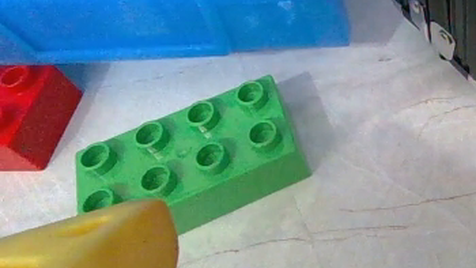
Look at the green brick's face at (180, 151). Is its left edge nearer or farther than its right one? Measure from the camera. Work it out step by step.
Normal (right, down, forward): [-0.31, -0.49, -0.81]
Result: Farther.
